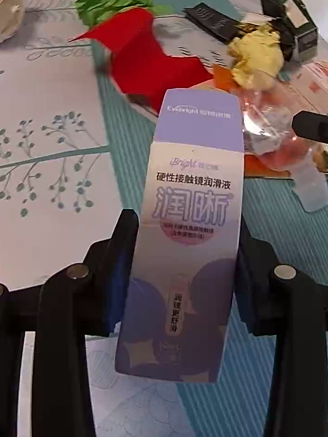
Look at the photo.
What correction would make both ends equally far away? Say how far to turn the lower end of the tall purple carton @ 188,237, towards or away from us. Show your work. Ends: lower 166,382; upper 206,88
Axis, upper to lower (right, down, forward): [-0.15, 0.98, -0.12]
Result: Turn it 5 degrees away from us.
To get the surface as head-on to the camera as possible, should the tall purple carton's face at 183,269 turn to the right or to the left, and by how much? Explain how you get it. Normal (right, down, forward): [0.00, -0.11, -0.99]
Result: Turn it 4 degrees to the left.
